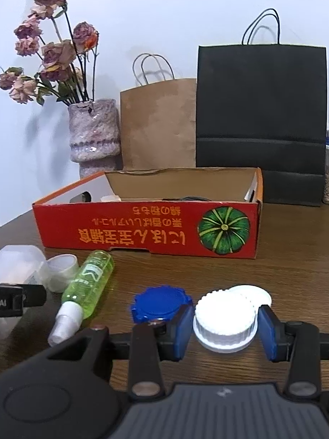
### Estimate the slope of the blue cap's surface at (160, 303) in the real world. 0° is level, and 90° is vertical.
1°

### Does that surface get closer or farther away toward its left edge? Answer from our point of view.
farther away

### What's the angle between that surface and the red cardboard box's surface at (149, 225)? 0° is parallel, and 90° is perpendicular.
88°

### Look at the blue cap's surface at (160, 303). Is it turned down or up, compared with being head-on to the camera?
up

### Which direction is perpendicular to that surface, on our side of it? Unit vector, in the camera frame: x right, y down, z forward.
[-0.09, -0.93, -0.36]

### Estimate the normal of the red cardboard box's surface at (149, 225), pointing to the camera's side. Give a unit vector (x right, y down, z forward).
[-0.31, 0.40, -0.86]

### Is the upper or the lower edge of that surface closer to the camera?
the upper edge

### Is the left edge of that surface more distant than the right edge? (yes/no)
yes

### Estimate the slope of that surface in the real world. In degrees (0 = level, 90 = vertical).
87°

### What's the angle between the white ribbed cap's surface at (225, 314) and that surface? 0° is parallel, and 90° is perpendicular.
85°

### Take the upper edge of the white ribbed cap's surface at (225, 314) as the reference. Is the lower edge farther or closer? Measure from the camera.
closer

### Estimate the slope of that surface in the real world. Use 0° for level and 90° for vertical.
8°

